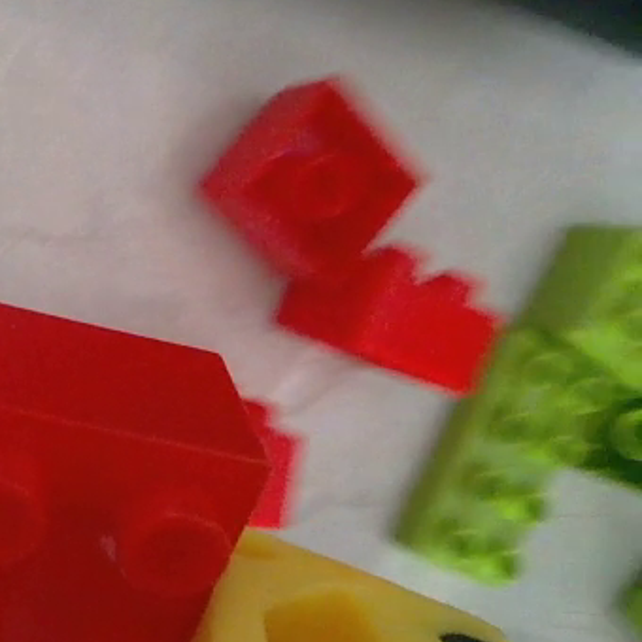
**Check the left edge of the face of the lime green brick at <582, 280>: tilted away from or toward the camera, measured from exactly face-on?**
away

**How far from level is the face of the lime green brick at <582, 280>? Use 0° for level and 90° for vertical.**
89°

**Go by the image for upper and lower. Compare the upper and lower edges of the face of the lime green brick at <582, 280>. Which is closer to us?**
lower

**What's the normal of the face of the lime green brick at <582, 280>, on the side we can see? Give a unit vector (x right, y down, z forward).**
[-0.65, -0.49, -0.58]

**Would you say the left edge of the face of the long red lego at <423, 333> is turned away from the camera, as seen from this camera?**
no

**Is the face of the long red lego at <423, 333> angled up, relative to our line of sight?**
no

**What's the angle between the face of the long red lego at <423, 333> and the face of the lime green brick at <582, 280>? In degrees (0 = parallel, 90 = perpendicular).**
87°

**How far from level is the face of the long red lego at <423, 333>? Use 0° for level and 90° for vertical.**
2°

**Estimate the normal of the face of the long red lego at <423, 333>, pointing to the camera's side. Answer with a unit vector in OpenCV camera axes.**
[0.55, 0.16, -0.82]

